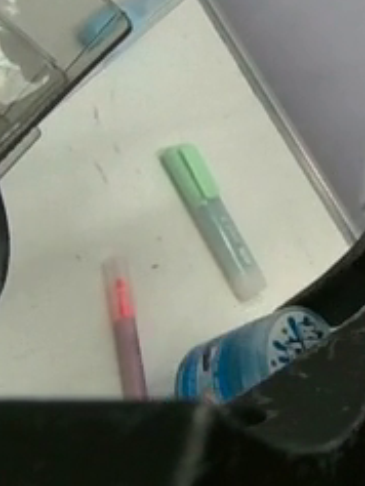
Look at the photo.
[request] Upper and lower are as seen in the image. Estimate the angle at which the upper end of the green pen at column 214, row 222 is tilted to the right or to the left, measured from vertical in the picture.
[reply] 28 deg left
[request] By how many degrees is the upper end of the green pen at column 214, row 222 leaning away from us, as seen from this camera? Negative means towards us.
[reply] 4
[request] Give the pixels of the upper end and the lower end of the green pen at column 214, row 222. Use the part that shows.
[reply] column 174, row 145 and column 253, row 297
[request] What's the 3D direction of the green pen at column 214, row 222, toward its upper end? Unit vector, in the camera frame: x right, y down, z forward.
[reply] x=-0.45, y=-0.89, z=0.07
